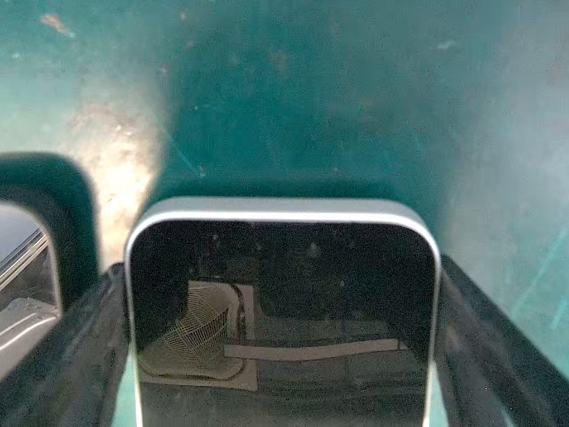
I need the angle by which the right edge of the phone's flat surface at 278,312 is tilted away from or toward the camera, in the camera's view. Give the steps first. Normal (right, down, forward): x=0.00, y=0.49, z=-0.87
Result: toward by 1°
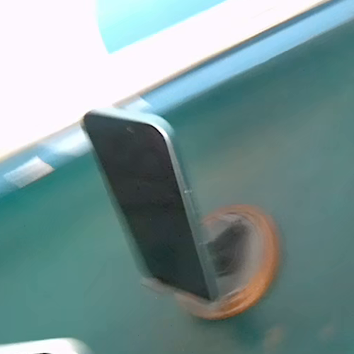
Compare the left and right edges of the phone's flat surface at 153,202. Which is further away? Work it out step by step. Normal (right, down, forward): x=-0.57, y=0.59, z=-0.57
Result: left
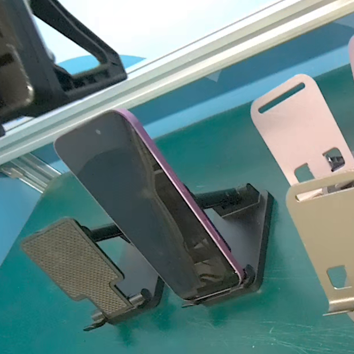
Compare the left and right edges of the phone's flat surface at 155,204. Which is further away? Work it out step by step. Normal (right, down, forward): x=-0.50, y=0.41, z=-0.76
Result: left
